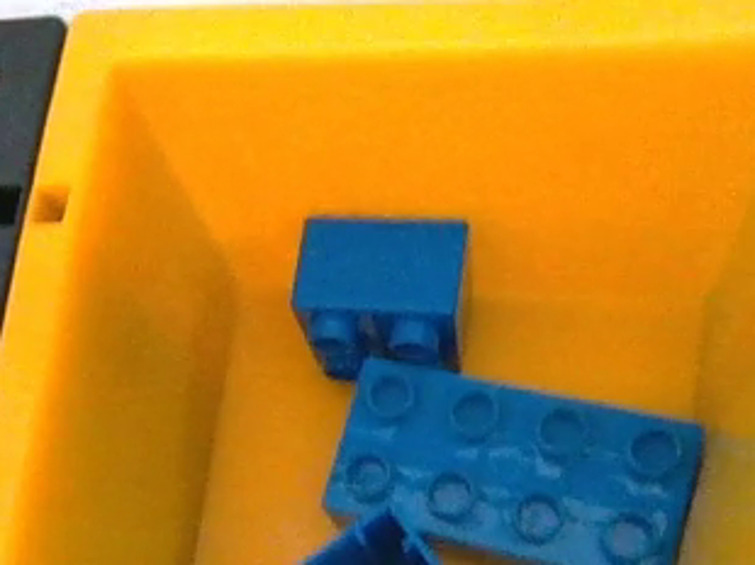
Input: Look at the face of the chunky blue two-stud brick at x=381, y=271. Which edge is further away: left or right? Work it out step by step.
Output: Normal (right, down, forward): [-0.15, -0.42, -0.89]
Result: left
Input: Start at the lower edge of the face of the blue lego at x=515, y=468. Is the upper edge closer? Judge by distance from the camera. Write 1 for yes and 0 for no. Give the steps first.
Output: Normal (right, down, forward): [-0.14, -0.39, -0.91]
Result: 0
